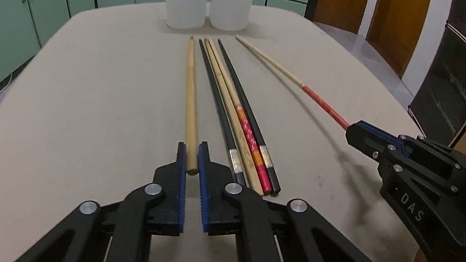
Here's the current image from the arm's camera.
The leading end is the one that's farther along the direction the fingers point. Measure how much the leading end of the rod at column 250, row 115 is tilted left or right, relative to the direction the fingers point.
Left by 5°

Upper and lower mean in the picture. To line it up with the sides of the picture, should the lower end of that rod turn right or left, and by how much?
Turn it left by 22°

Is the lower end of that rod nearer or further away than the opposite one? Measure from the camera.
Nearer

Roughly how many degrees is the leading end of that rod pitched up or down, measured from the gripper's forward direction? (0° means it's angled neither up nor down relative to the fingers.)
Up by 23°

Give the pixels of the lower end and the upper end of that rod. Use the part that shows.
column 278, row 193 and column 217, row 39

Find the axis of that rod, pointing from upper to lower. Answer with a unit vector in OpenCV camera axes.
(0.22, 0.75, -0.63)

